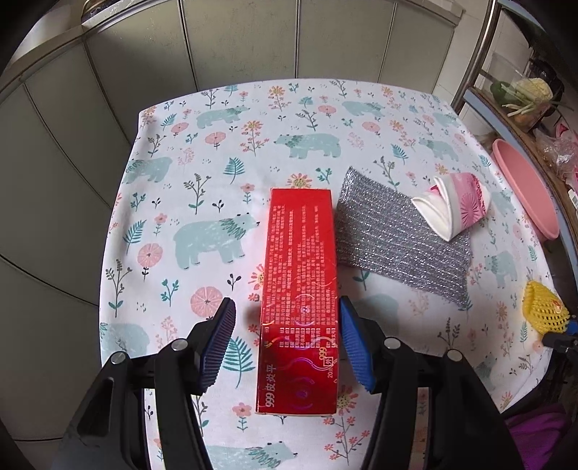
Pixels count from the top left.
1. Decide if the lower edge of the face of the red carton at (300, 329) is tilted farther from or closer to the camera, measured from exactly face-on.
closer
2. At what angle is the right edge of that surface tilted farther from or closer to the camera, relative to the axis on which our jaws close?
closer by 3 degrees
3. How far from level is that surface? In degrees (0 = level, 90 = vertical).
6 degrees
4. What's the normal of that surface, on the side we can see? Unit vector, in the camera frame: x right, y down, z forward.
[-0.03, -0.54, -0.84]
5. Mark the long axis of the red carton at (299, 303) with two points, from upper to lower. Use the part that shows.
(305, 188) and (290, 417)
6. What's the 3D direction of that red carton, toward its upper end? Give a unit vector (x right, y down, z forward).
[0.07, -0.84, 0.53]
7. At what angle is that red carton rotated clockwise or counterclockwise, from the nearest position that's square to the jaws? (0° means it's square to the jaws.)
CW by 6 degrees
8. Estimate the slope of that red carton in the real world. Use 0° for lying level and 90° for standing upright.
4 degrees
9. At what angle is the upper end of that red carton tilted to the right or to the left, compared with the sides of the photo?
right by 4 degrees
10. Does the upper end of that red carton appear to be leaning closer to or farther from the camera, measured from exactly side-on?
farther
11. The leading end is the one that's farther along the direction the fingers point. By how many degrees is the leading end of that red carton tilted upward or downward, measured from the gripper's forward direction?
up by 45 degrees
